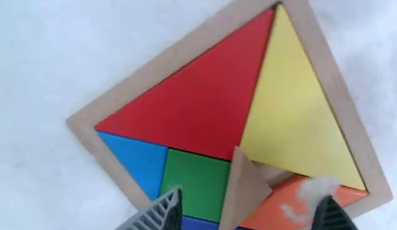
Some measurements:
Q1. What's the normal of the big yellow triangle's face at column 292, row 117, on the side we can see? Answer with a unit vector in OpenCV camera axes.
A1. [0.03, 0.20, -0.98]

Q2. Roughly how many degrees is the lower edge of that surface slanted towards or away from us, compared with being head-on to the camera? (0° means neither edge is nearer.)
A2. Away from us by 13 degrees

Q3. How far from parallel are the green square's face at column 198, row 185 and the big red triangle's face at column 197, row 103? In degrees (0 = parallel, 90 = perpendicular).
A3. 2 degrees

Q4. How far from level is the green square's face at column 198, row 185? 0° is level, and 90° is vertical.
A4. 1 degree

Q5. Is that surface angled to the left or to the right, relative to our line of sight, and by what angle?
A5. To the left by 2 degrees

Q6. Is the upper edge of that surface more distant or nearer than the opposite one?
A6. Nearer

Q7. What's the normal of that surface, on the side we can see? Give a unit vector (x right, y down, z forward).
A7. [-0.03, 0.23, -0.97]

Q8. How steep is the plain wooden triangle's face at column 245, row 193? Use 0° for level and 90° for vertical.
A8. 16 degrees

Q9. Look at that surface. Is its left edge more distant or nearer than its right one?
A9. Nearer

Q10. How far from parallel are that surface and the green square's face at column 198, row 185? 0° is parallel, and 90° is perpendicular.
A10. 17 degrees

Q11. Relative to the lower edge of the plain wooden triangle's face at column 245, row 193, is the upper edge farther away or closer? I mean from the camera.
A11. Closer

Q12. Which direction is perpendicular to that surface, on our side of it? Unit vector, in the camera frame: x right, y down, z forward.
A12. [0.26, 0.18, -0.95]

